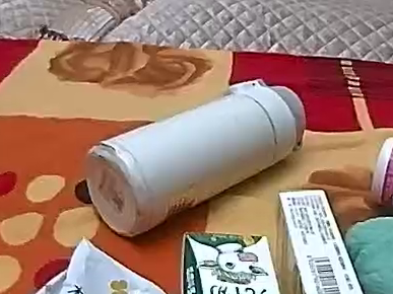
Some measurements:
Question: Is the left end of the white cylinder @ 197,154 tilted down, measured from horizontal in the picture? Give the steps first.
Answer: Ends: left 95,209; right 300,100
Result: yes

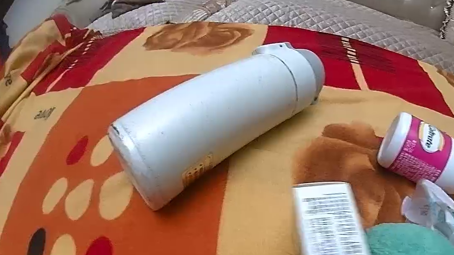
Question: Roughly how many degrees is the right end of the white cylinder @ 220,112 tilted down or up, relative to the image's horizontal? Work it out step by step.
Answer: Ends: right 322,65; left 128,175
Result: up by 29 deg

